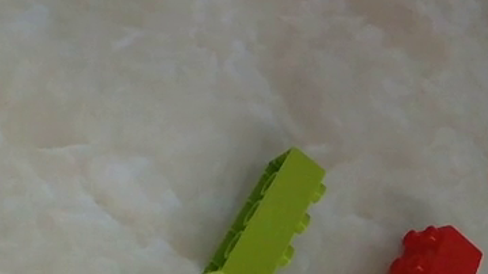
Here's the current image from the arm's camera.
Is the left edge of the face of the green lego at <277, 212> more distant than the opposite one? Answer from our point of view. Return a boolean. false
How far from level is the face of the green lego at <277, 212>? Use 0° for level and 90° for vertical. 0 degrees
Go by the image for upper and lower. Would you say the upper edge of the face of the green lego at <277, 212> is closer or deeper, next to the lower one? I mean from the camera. deeper
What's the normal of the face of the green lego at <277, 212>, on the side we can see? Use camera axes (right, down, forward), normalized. (0.32, -0.27, -0.91)
